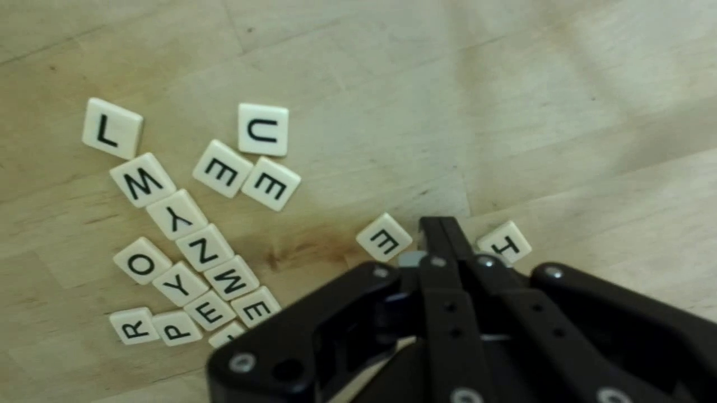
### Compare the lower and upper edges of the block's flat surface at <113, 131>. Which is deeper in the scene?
lower

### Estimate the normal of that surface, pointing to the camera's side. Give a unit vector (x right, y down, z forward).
[0.06, 0.44, -0.90]

